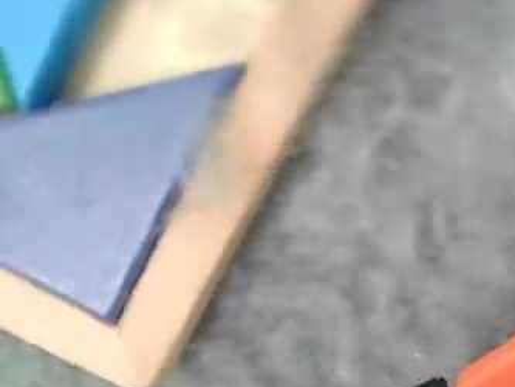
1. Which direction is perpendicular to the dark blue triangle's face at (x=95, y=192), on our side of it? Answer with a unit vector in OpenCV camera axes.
x=-0.32, y=0.11, z=-0.94
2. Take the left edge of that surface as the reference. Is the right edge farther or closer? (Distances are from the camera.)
Closer.
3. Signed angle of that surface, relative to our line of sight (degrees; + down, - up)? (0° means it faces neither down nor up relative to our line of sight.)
8
